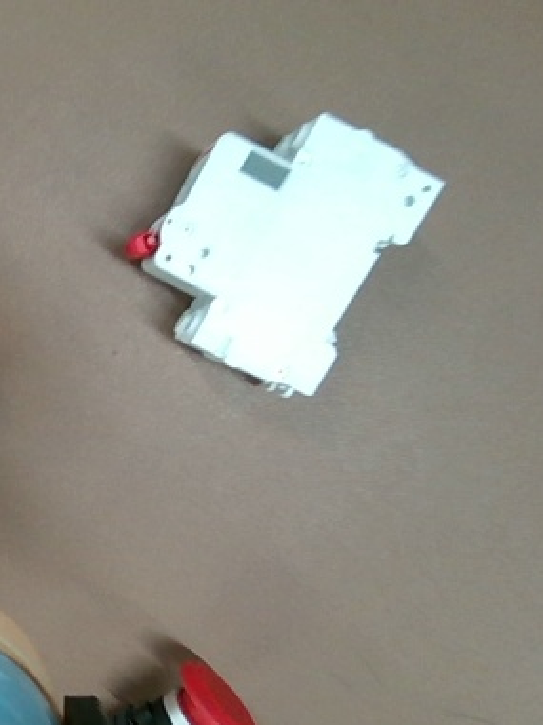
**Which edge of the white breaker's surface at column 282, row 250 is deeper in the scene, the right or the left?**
The right edge.

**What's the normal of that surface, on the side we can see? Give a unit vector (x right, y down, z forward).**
x=0.27, y=0.08, z=-0.96

